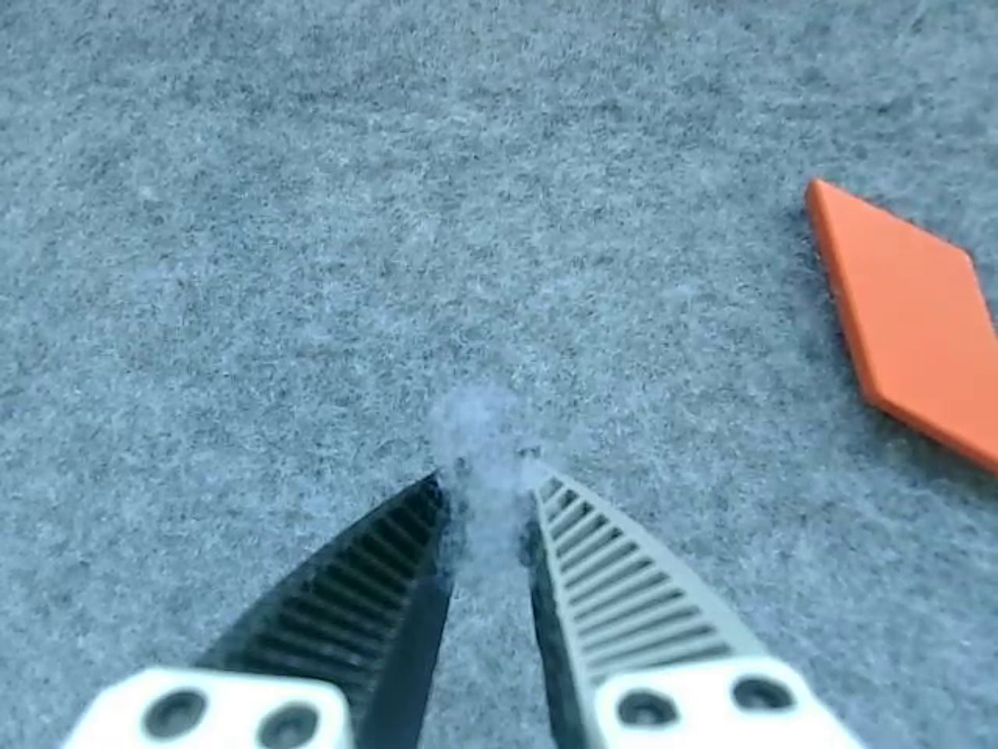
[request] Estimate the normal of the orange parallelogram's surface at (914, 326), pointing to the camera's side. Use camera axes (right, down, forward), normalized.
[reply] [-0.16, -0.17, -0.97]
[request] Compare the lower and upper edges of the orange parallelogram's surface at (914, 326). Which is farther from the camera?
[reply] upper
